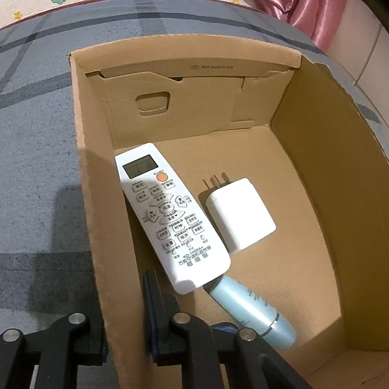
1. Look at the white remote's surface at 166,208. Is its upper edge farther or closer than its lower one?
Farther.
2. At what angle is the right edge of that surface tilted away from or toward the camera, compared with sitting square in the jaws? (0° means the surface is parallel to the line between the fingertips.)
Toward the camera by 10 degrees.
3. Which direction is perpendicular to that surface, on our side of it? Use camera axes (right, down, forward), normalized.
x=0.11, y=-0.53, z=-0.84
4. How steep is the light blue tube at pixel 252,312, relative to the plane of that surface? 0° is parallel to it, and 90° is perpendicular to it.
1 degree.
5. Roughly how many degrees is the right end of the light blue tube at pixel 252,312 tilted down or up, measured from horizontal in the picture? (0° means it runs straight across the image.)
Down by 38 degrees.
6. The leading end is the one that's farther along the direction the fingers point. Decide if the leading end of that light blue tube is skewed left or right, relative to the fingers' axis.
Left.
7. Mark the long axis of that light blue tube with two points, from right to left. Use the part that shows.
293,344 and 209,279
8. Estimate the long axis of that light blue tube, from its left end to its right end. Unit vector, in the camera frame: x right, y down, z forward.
x=0.82, y=0.53, z=-0.21
